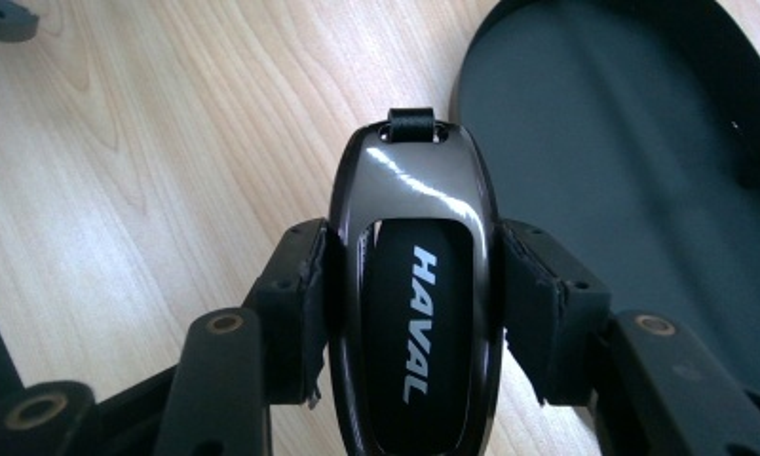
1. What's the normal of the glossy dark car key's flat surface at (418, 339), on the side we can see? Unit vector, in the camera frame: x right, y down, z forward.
[-0.06, 0.02, -1.00]
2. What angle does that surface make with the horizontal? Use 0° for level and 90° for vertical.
6 degrees
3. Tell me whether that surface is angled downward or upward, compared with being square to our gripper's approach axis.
upward
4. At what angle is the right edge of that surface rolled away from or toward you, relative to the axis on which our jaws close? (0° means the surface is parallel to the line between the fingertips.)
toward me by 4 degrees
